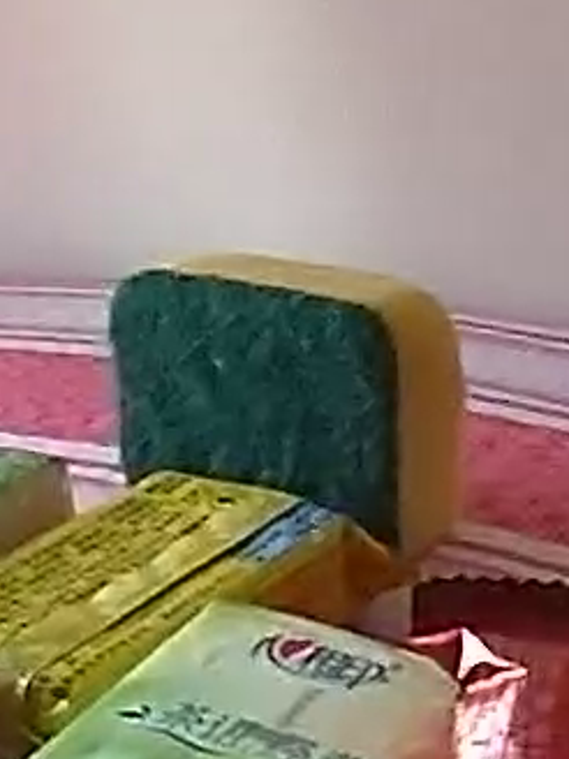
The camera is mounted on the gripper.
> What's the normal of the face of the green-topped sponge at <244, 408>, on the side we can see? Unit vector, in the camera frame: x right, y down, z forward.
[-0.61, 0.15, -0.78]
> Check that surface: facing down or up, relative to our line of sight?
down
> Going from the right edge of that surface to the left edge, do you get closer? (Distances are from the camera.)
no
